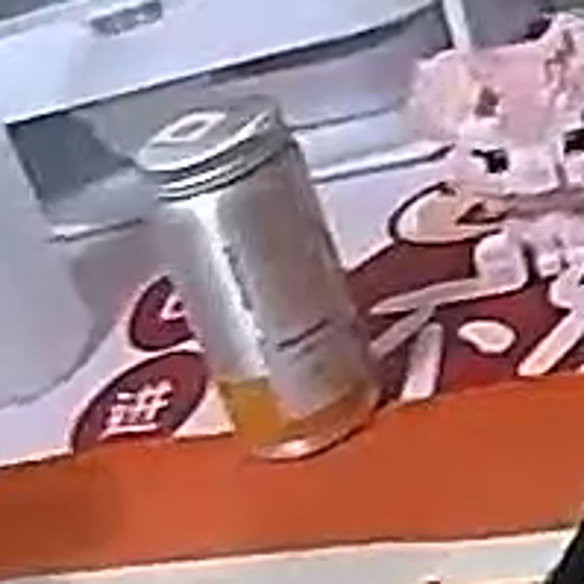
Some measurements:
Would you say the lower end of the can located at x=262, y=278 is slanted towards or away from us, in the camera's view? away from us
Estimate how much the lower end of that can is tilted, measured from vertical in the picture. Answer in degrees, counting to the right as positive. 17
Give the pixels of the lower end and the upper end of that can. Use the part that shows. x=318, y=450 and x=211, y=106
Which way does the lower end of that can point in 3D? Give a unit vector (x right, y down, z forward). [0.29, 0.88, 0.38]
